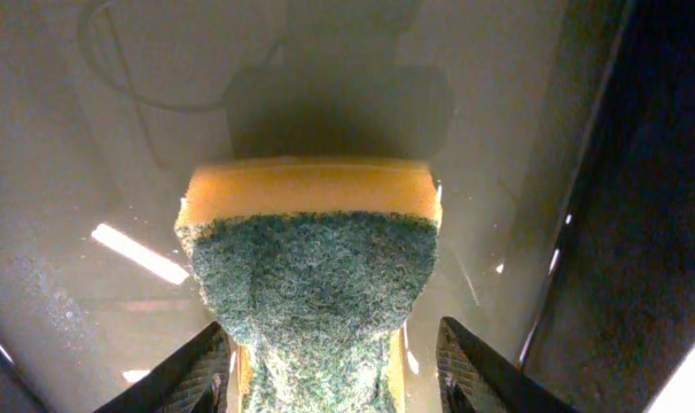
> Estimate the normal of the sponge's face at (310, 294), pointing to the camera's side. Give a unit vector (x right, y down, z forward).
x=0.06, y=0.46, z=-0.88
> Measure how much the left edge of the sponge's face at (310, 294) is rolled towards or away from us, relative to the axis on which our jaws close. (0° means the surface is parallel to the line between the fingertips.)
2 degrees towards
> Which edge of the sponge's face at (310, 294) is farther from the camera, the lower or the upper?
lower
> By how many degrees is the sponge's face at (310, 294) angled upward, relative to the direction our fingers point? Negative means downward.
-2
